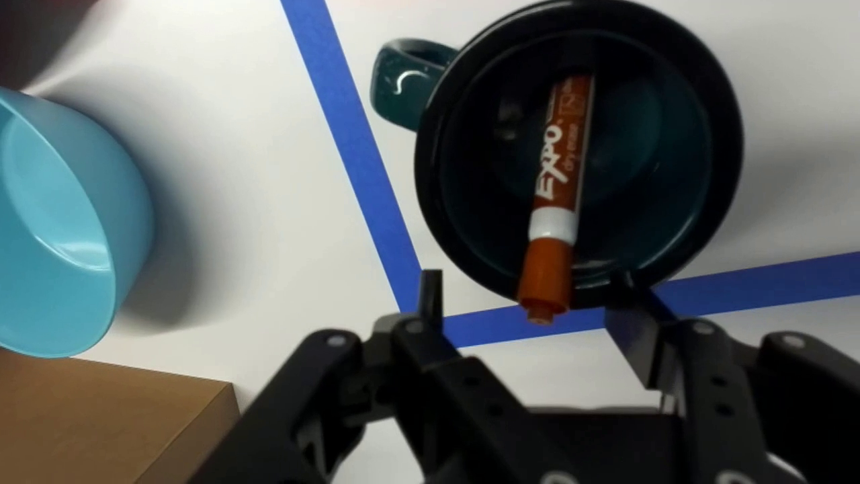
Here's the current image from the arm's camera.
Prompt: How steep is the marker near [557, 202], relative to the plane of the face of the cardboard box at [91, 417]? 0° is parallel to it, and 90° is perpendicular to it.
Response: 43°

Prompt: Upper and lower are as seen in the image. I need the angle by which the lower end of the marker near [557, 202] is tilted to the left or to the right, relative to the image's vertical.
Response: left by 8°

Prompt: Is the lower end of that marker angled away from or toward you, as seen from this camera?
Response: toward

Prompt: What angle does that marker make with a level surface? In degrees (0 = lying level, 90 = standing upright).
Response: 49°

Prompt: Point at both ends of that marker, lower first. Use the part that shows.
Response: [540, 324] and [574, 73]

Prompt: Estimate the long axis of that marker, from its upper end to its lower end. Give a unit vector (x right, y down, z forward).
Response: x=-0.21, y=0.90, z=-0.37

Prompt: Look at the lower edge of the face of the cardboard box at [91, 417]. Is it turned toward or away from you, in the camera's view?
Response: toward

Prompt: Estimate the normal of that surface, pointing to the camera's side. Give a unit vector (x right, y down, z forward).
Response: x=-0.01, y=-0.92, z=-0.39

